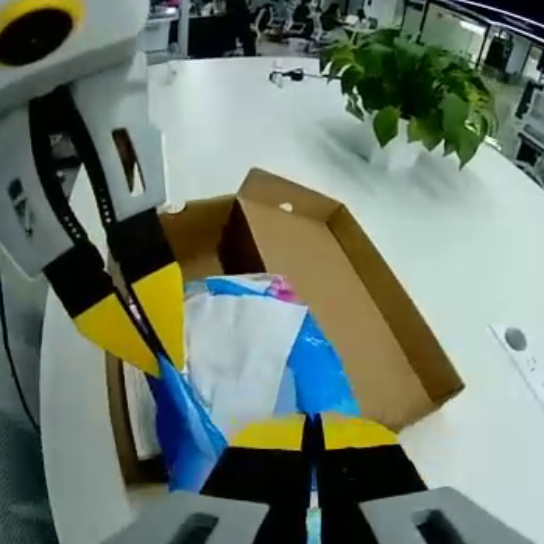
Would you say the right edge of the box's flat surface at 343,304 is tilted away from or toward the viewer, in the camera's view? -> Away.
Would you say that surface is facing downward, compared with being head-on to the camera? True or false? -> False.
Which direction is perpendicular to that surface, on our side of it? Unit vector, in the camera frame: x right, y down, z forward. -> (0.51, -0.67, -0.54)
